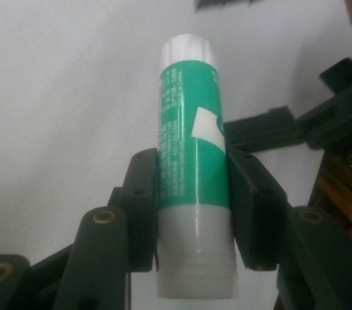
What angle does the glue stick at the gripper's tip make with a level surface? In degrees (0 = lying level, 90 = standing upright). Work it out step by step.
Ends: lower x=196, y=298; upper x=190, y=34
Axis, upper to lower (right, down, forward): (-0.01, 0.91, -0.42)
Up: (0.29, -0.34, -0.90)
Result: 4°.
